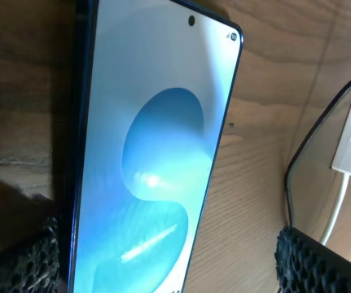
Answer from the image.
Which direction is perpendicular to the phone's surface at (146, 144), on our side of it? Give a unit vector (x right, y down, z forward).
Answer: x=0.68, y=0.30, z=-0.67
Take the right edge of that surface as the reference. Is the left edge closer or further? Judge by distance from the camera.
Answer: Closer
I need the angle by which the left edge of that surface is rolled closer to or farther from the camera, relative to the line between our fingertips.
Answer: Closer by 42°
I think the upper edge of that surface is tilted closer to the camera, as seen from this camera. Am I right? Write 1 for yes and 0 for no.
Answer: 1
